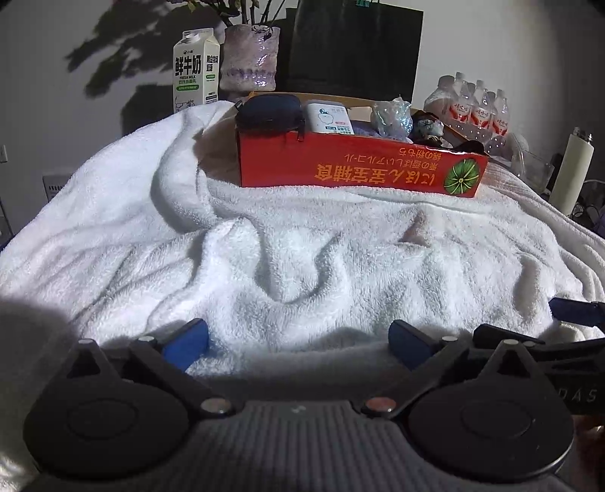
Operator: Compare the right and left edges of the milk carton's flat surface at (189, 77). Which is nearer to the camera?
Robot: The right edge.
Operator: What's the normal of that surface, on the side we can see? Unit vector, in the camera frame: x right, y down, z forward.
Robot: (-0.12, 0.54, -0.83)
